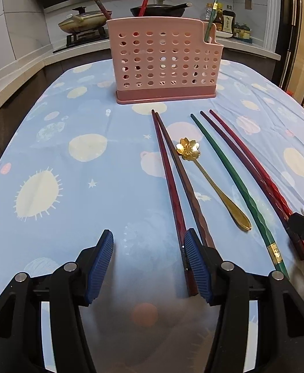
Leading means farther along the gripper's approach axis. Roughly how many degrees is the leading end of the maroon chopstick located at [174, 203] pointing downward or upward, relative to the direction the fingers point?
39° upward.

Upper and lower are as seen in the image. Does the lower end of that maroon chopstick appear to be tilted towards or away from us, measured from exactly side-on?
Towards us.

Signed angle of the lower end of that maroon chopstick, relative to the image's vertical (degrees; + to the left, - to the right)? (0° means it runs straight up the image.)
-12

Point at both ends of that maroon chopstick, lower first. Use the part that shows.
[192, 296] and [153, 110]

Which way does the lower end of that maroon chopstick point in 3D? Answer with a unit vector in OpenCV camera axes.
[0.11, 0.81, -0.58]

